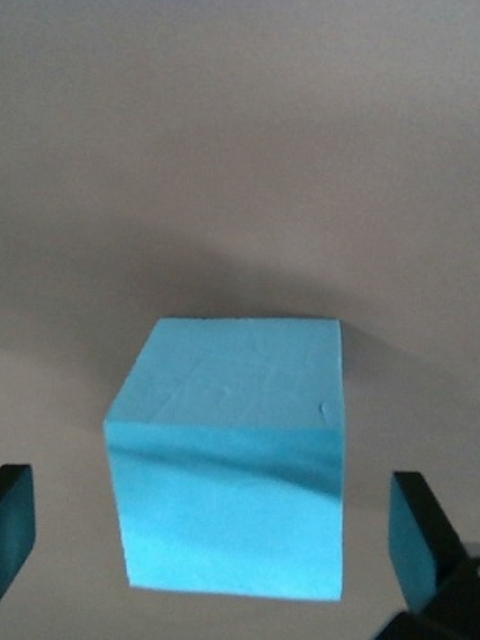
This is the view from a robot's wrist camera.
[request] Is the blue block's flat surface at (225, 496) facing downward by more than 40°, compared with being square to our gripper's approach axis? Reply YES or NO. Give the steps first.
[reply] Normal (right, down, forward): x=-0.13, y=0.46, z=-0.88
Fingers: x=0.02, y=-0.17, z=0.99
Result: NO
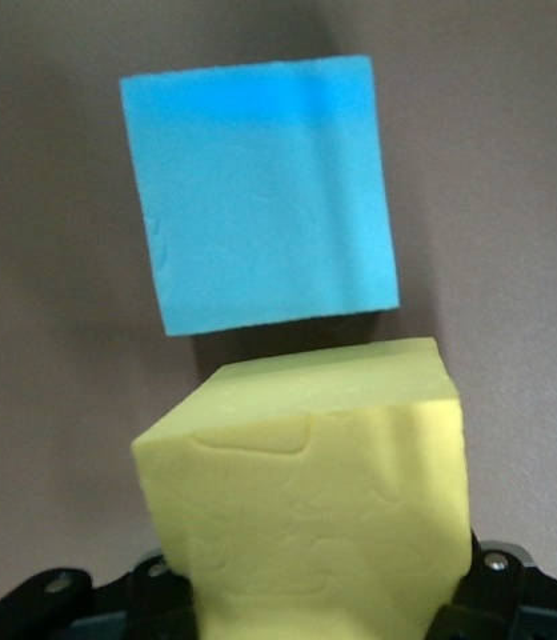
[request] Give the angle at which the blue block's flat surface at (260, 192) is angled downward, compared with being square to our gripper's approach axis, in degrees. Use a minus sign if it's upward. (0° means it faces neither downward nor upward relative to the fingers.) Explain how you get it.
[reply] Normal (right, down, forward): x=-0.16, y=0.16, z=-0.97
Fingers: x=0.18, y=-0.11, z=0.98
Result: 3
